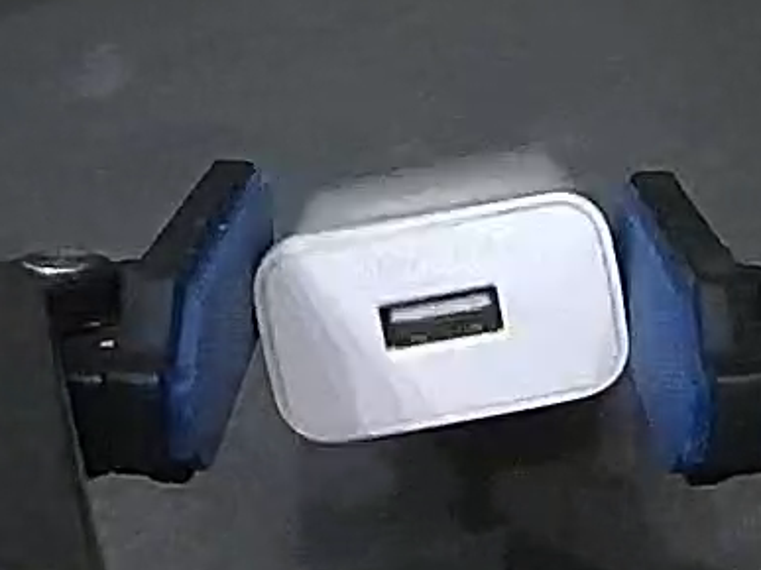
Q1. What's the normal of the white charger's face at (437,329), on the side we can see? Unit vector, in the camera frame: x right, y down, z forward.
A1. (-0.09, 0.18, -0.98)

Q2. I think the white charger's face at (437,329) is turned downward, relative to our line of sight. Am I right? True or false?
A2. true

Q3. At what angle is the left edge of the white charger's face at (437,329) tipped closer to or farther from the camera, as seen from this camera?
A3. 3 deg farther

